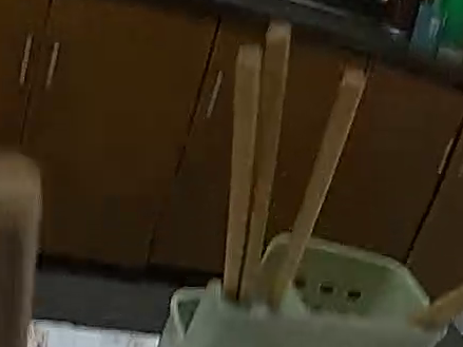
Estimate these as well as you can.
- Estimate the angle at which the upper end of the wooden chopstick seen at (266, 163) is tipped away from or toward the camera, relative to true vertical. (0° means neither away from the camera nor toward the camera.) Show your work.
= Ends: upper (278, 23); lower (245, 302)
Axis, lower to upper (right, down, forward): (0.06, -0.75, -0.66)
Up: (0.33, -0.89, -0.33)
Result: Toward the camera by 24 degrees.
